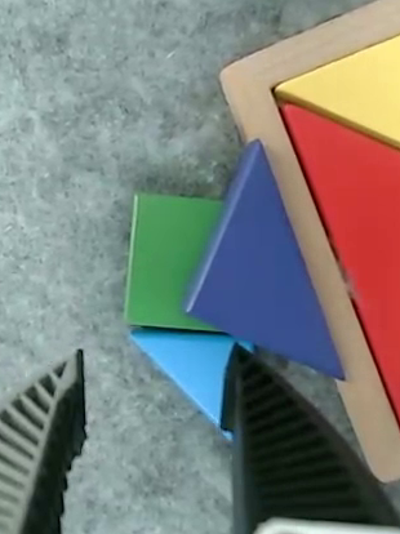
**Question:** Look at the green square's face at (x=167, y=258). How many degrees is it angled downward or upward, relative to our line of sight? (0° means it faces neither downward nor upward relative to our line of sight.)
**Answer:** up by 7°

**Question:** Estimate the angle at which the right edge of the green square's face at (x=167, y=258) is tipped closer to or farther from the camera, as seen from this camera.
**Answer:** farther by 8°

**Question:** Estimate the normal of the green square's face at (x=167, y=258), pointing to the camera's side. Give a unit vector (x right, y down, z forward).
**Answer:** (0.19, -0.11, -0.98)

